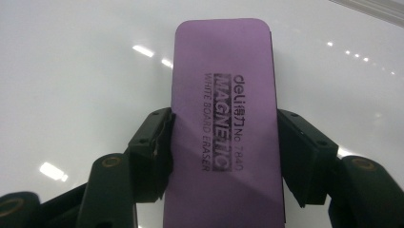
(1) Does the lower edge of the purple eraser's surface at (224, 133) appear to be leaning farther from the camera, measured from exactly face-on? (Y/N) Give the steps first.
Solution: Normal (right, down, forward): (-0.08, -0.25, -0.97)
Result: N
